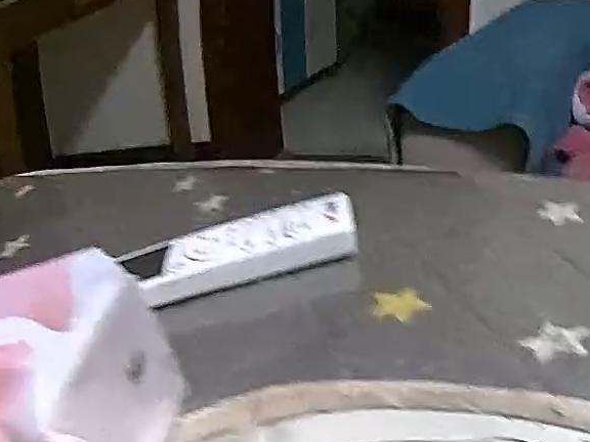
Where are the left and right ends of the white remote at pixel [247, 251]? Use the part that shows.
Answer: [141, 287] and [356, 221]
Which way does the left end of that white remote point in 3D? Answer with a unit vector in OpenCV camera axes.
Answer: x=-0.98, y=0.22, z=0.02
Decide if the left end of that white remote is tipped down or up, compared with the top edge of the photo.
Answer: Down
